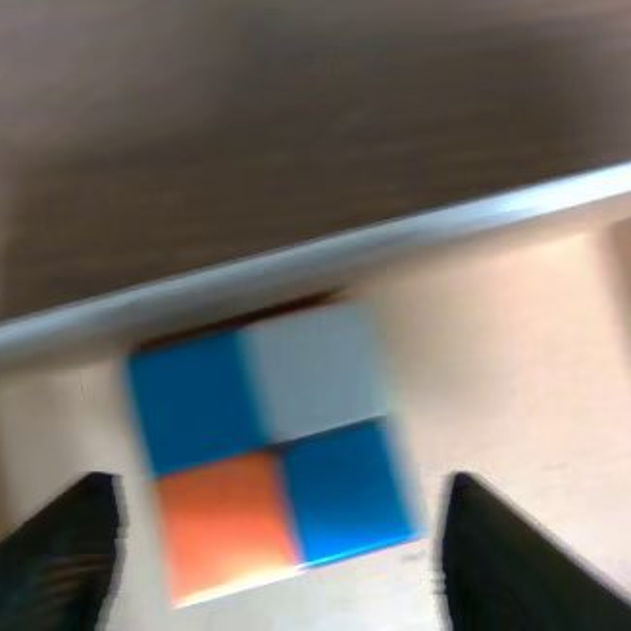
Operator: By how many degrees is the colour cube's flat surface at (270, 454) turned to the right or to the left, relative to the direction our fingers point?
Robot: Right by 1 degree
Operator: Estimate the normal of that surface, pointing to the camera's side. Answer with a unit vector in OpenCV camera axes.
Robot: [0.10, -0.07, -0.99]
